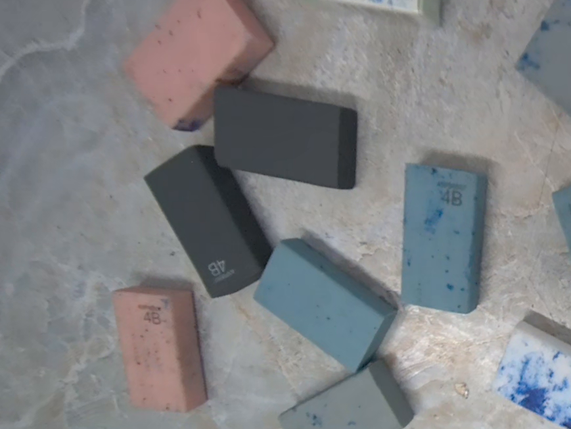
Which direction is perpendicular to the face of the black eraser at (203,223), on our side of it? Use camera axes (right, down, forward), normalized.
[-0.66, 0.09, -0.75]
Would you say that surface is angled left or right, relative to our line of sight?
left
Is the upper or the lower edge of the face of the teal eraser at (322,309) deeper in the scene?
lower
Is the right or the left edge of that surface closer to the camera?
right
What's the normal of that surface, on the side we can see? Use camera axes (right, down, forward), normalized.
[-0.65, 0.07, -0.76]
